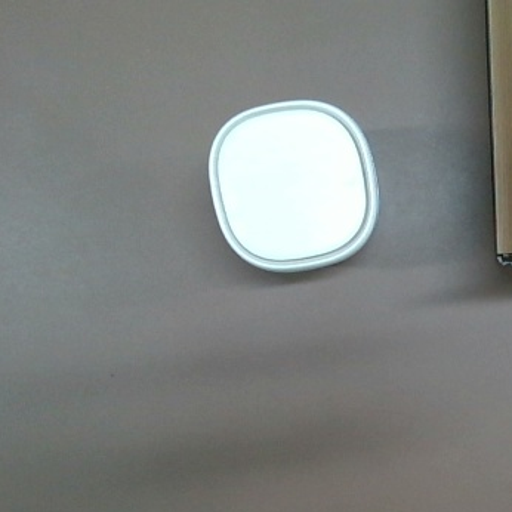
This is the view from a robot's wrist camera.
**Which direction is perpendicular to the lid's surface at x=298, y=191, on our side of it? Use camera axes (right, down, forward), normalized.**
x=-0.19, y=-0.03, z=-0.98

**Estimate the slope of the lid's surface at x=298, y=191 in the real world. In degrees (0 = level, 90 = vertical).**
3°

